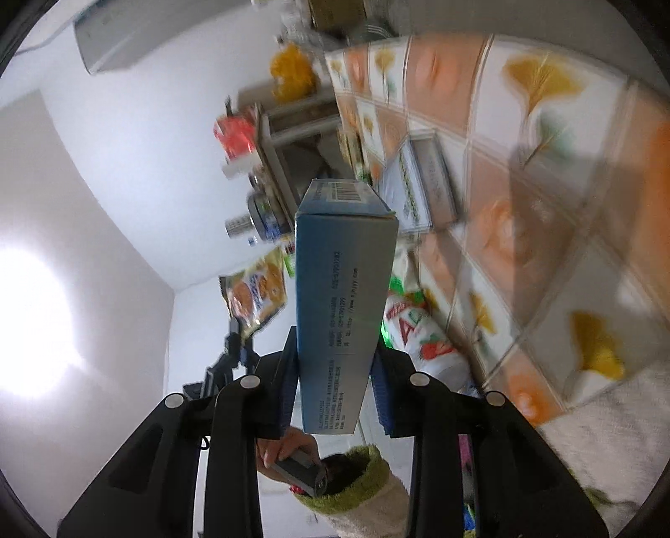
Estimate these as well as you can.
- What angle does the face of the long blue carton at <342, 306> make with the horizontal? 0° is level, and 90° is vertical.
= 84°
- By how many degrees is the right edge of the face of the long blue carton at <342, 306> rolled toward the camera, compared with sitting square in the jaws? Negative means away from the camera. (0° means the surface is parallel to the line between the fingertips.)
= 0
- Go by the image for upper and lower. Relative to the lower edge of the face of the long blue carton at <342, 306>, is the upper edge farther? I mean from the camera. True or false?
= false
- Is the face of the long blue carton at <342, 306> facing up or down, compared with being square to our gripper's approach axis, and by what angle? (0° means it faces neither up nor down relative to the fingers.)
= 13° down
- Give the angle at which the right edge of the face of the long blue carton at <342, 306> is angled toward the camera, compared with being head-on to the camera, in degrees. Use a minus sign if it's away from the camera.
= -2
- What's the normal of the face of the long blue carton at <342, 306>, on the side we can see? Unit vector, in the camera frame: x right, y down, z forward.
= [0.01, 0.46, -0.89]
